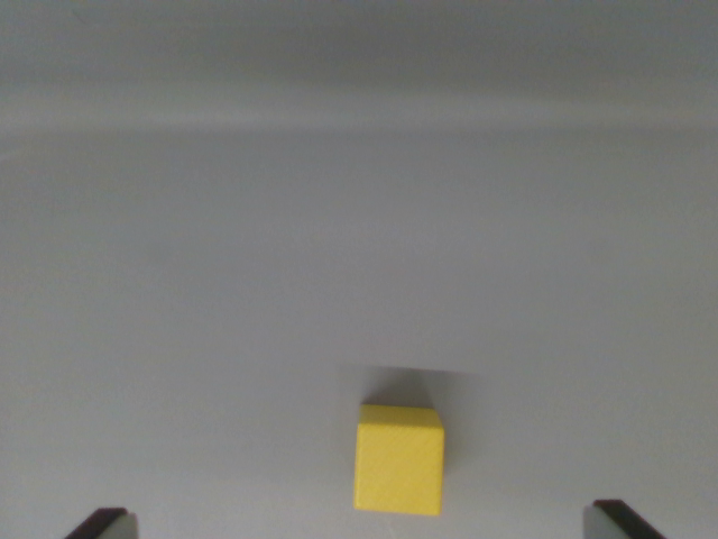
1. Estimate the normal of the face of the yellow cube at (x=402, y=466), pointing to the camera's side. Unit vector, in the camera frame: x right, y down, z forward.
[-0.01, 0.01, -1.00]
